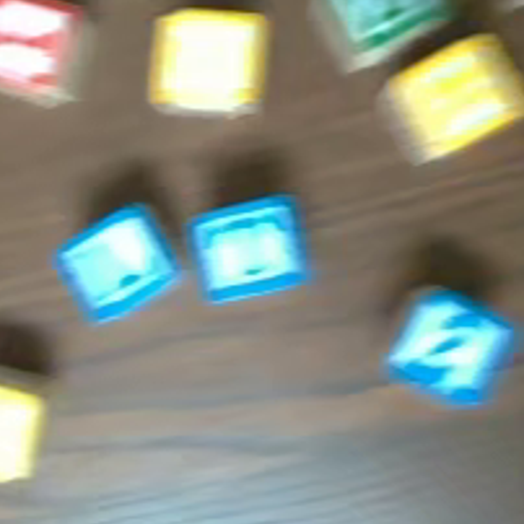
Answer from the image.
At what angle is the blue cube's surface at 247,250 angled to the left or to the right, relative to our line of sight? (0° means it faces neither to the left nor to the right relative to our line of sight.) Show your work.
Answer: Normal (right, down, forward): x=-0.03, y=0.04, z=-1.00
Result: 3 degrees to the left.
